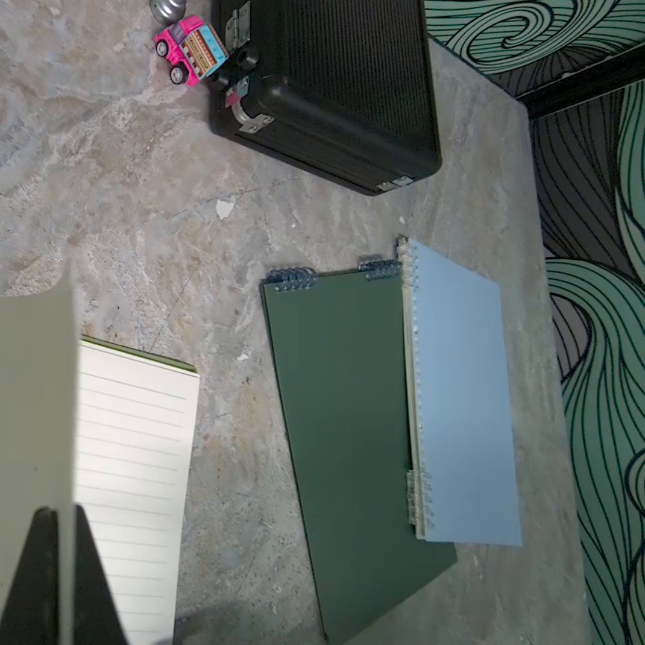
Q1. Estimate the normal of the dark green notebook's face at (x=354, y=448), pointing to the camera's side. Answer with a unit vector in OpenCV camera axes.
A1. x=0.81, y=-0.10, z=-0.58

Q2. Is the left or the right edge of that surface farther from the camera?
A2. Right

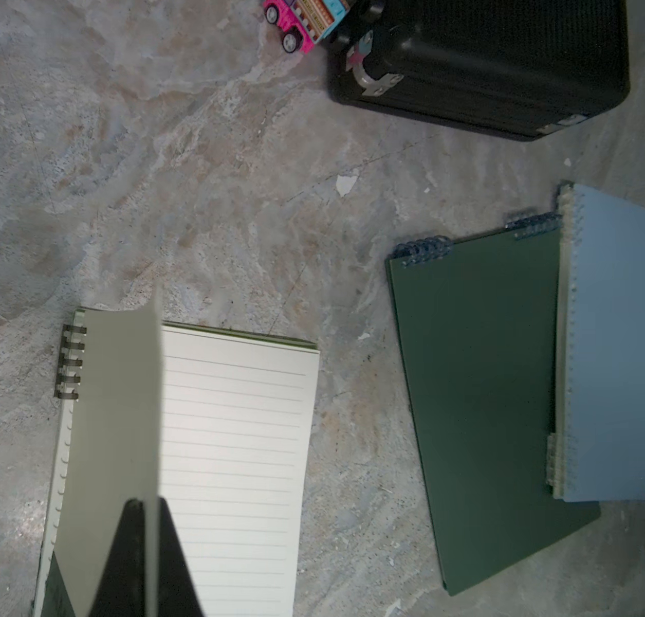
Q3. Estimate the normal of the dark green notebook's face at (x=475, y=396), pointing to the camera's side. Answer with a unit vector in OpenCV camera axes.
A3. x=0.62, y=-0.02, z=-0.79

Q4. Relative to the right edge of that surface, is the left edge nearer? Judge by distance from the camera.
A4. Yes

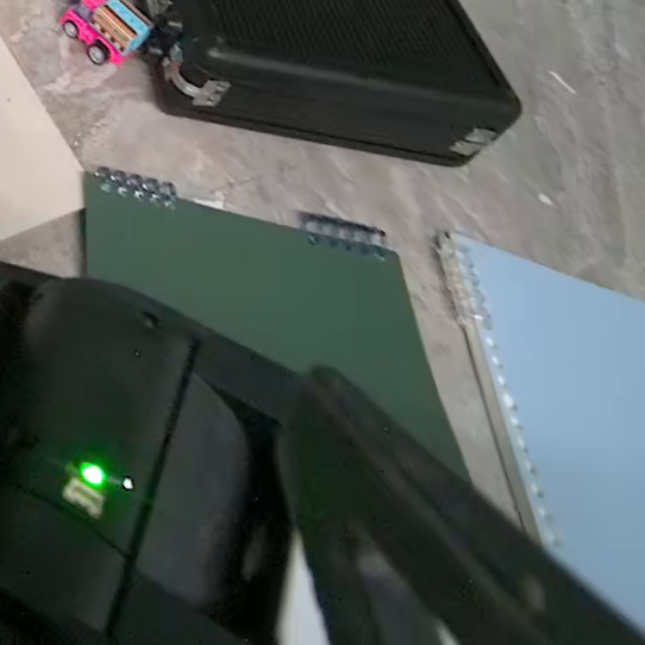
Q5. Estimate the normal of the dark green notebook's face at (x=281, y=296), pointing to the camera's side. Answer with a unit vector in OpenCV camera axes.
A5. x=0.54, y=-0.43, z=-0.72

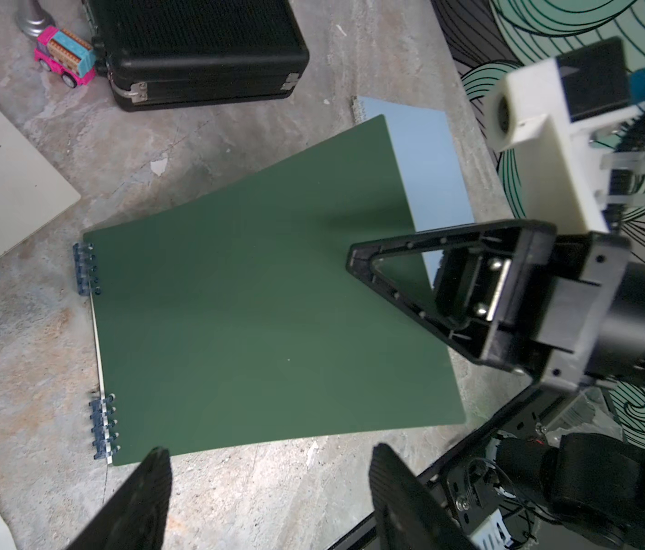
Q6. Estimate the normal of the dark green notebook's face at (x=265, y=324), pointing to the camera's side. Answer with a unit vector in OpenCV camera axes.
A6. x=-0.22, y=-0.11, z=-0.97

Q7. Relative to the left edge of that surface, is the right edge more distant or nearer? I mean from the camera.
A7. Nearer

